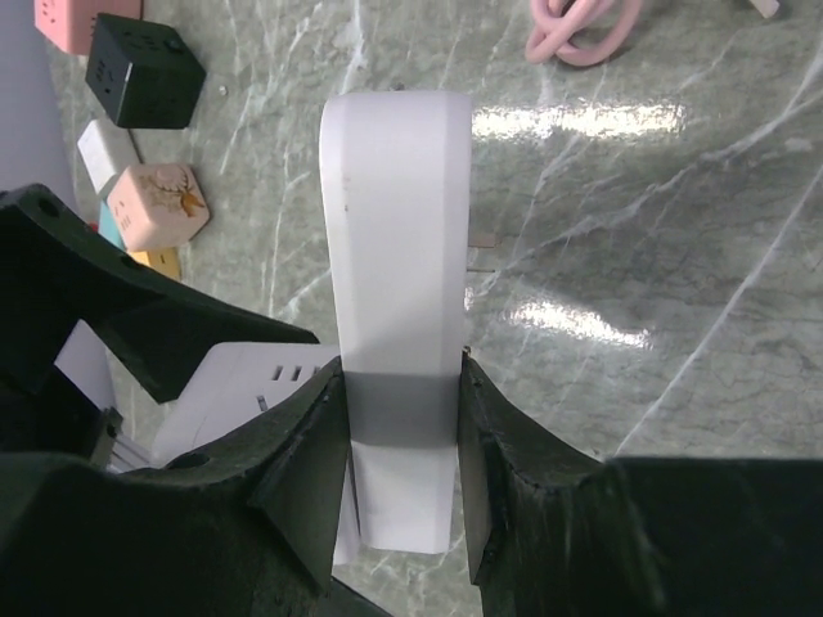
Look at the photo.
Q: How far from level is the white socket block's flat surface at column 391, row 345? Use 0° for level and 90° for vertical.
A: 34°
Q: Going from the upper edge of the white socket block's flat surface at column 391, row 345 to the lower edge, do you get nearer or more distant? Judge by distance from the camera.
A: more distant
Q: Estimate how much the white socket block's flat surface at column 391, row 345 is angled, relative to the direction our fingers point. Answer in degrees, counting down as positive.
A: -21
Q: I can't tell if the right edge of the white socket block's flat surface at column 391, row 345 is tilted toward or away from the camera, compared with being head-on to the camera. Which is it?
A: toward the camera
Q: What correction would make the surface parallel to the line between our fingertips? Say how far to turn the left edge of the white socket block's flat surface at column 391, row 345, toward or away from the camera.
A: turn it toward the camera by 4°
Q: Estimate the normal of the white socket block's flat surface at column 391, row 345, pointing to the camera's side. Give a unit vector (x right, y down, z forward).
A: x=-0.09, y=0.50, z=-0.86
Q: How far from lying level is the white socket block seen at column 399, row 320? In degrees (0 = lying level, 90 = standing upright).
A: 10°
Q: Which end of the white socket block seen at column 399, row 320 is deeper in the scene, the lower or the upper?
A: the lower end
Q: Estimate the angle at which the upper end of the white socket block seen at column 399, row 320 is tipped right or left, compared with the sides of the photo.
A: left by 2°
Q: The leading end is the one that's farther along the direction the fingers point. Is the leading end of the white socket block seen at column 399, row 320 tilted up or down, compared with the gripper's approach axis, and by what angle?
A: up by 69°
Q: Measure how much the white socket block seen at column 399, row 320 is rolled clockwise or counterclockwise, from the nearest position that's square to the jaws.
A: 0°
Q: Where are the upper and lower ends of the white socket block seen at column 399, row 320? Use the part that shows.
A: column 392, row 91 and column 406, row 554
